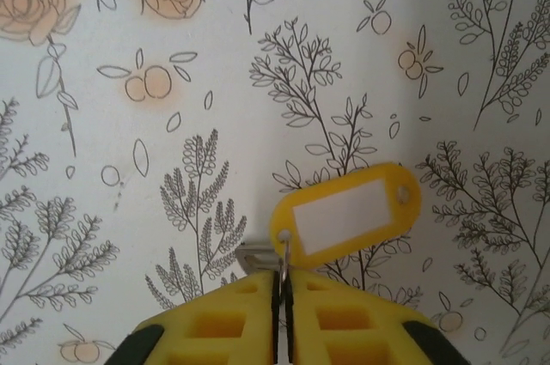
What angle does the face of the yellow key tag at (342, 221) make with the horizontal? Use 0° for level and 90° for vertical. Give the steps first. Normal (right, down, forward): x=0.05, y=0.21, z=-0.98
Up: x=0.04, y=0.35, z=-0.93
Result: 8 degrees.
